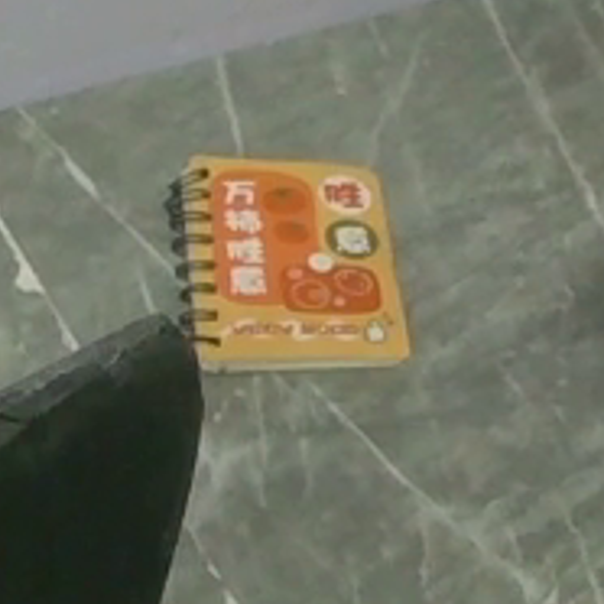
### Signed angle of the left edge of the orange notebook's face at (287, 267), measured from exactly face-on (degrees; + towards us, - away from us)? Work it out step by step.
Normal (right, down, forward): (0.16, -0.63, -0.76)
Result: 12

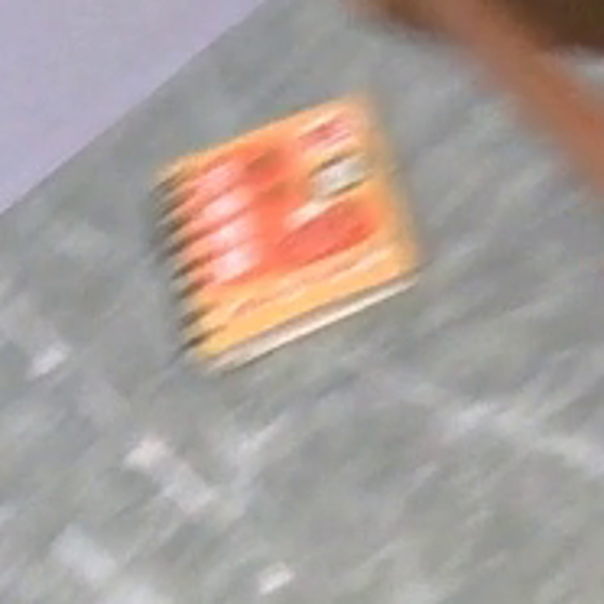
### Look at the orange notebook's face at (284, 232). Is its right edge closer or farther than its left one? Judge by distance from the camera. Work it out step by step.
Normal (right, down, forward): (-0.39, -0.68, -0.62)
Result: Closer.

